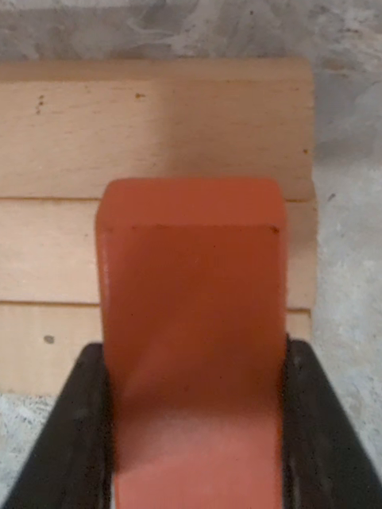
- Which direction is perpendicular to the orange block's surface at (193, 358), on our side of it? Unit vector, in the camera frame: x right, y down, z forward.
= (-0.03, 0.44, -0.90)
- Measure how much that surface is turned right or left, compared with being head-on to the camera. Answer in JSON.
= {"direction": "left", "degrees": 1}
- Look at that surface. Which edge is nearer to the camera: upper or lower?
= The upper edge
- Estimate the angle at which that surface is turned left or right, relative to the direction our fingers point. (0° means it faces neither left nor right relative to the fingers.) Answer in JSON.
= {"direction": "left", "degrees": 1}
